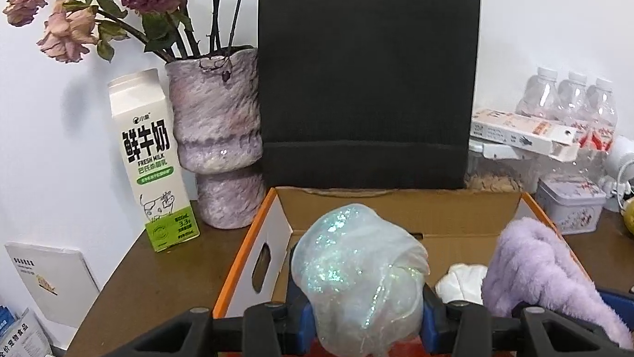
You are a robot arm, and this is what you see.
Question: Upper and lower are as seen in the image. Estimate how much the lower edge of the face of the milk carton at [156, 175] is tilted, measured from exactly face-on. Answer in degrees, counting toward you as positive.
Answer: -18

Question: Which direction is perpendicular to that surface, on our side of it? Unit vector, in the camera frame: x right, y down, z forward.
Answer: x=0.53, y=0.32, z=-0.78

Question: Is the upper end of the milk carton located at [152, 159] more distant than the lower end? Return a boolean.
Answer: False

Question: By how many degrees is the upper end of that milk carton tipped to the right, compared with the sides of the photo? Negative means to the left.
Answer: -13

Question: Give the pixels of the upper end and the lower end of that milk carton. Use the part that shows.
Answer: [135, 72] and [176, 244]

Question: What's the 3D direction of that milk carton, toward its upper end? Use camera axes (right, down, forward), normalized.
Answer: x=-0.09, y=-0.92, z=-0.39

